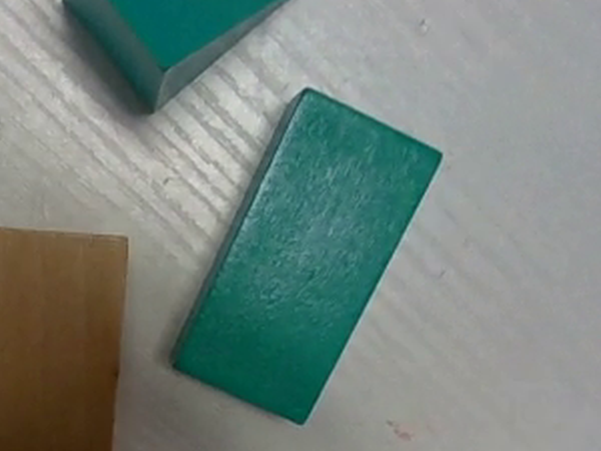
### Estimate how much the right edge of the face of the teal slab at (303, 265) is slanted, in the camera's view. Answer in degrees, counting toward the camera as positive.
-12

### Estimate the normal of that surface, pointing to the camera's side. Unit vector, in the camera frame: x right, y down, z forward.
[0.20, -0.03, -0.98]

